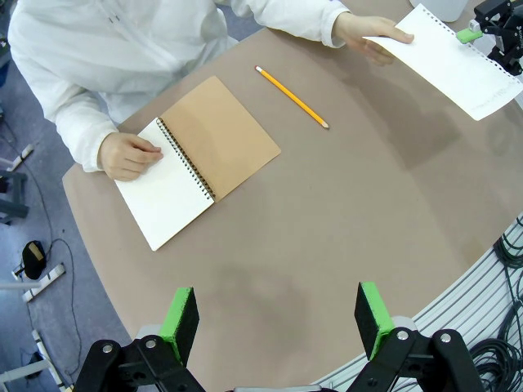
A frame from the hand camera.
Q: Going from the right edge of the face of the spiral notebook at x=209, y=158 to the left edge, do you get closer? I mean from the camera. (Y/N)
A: N
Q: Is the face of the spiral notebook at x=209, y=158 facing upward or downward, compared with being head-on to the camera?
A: up
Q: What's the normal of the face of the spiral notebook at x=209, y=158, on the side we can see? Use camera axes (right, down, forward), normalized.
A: x=-0.13, y=-0.17, z=-0.98
